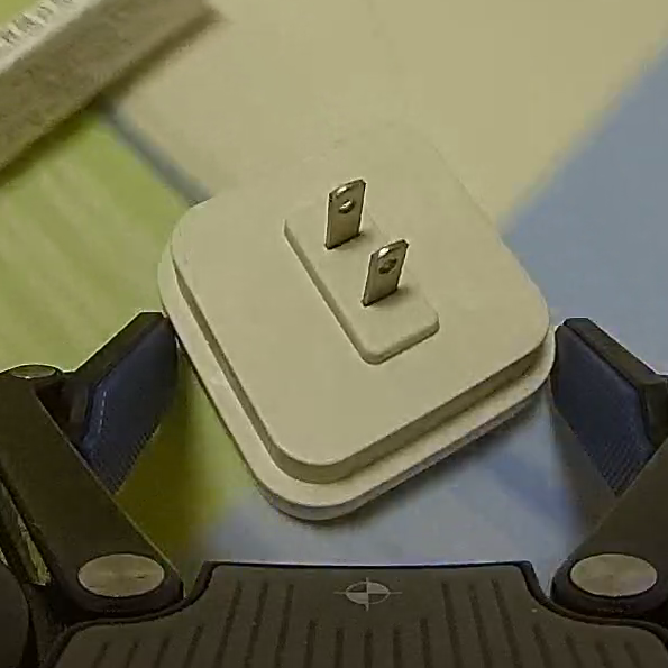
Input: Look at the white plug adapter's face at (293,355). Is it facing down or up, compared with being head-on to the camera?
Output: up
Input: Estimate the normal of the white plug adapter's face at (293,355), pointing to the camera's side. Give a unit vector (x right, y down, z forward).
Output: [-0.02, -0.32, -0.95]
